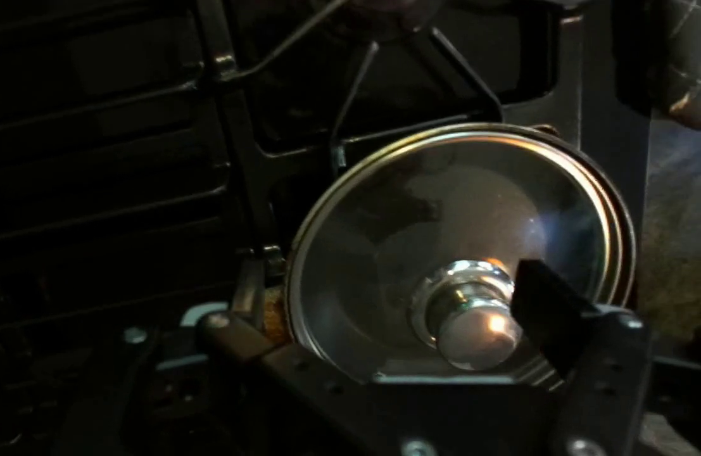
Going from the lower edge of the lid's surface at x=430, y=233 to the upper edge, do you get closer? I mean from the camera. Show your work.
Normal (right, down, forward): x=0.11, y=0.43, z=-0.90
Result: Yes.

